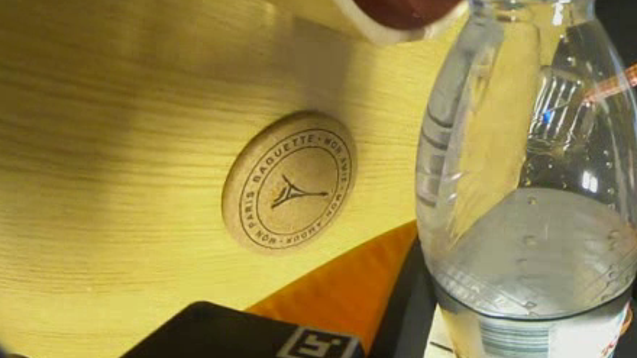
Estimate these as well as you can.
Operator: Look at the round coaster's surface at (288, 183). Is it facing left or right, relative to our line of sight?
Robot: right
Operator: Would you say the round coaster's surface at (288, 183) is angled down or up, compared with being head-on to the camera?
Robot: down
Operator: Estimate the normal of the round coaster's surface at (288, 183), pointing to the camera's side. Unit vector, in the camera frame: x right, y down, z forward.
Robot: [0.70, 0.35, -0.62]
